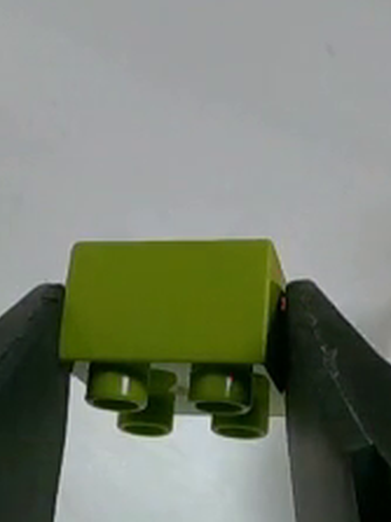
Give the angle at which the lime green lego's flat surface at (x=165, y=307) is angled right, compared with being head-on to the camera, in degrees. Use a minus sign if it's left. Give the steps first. Normal (right, down, forward): x=-0.16, y=-0.40, z=-0.90
Result: -12
